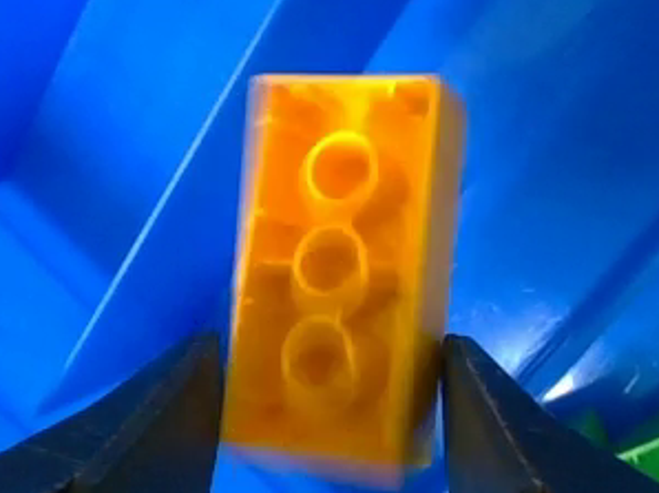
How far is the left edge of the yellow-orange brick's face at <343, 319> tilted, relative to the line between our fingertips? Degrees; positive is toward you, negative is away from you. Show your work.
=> Normal (right, down, forward): x=-0.29, y=-0.11, z=-0.95
Line between the fingertips: x=1.00, y=0.00, z=-0.05
Result: -14
